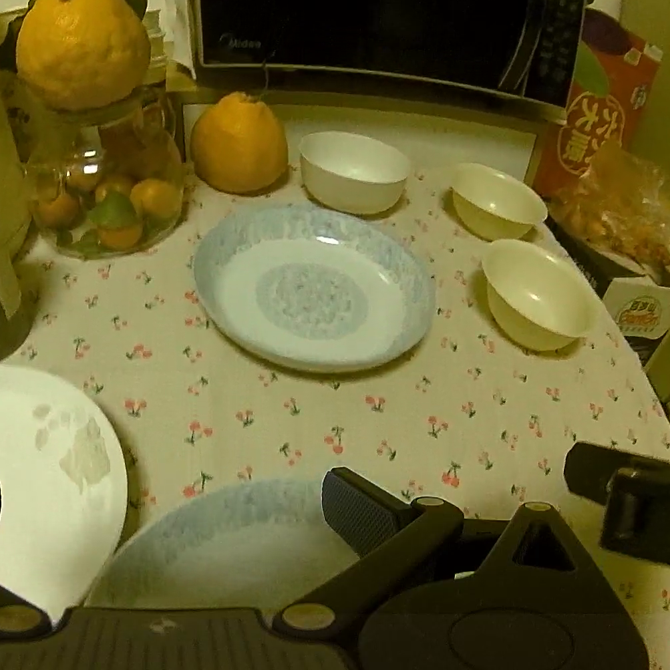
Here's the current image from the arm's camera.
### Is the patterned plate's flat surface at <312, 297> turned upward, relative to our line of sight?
yes

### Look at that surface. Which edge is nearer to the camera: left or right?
the left edge

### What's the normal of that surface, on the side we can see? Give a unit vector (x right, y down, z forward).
(0.18, -0.69, -0.70)

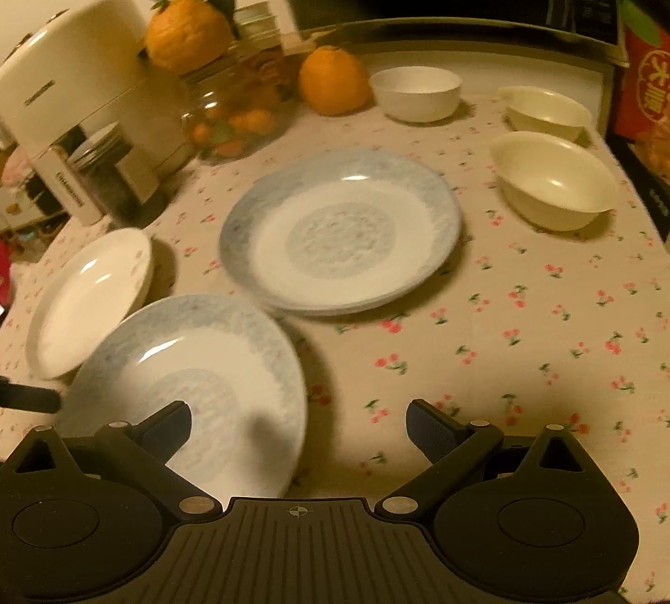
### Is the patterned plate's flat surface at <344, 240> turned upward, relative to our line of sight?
yes

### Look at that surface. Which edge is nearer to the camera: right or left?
the right edge

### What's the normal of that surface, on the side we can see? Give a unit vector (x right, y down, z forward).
(-0.20, -0.58, -0.79)

